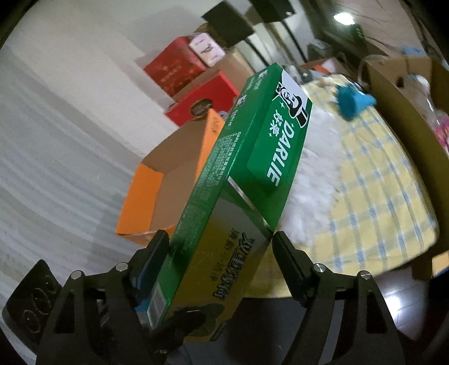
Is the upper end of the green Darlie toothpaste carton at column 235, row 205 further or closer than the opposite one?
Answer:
Further
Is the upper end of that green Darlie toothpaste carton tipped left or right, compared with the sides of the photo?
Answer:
Right
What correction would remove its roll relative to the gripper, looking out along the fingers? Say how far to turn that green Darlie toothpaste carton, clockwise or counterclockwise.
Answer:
Turn it counterclockwise by 26 degrees
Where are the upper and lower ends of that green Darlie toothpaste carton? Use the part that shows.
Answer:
column 289, row 68 and column 170, row 337
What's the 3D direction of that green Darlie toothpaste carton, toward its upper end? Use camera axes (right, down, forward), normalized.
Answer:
[0.41, -0.89, 0.19]
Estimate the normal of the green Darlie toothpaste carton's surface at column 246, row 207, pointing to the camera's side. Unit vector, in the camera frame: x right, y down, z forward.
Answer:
[0.49, 0.04, -0.87]
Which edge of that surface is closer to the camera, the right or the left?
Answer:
The left edge
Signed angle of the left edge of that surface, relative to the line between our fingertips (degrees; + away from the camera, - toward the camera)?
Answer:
-28
